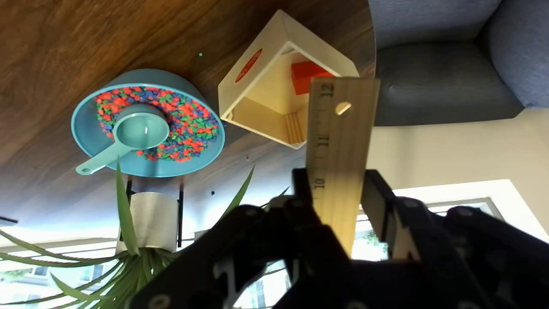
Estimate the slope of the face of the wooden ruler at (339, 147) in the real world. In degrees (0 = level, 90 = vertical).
34 deg

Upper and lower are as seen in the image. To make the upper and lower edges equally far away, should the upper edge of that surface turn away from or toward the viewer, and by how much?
turn it 21 deg away from the viewer

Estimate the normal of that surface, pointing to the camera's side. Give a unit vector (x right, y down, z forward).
(-0.01, 0.37, -0.93)

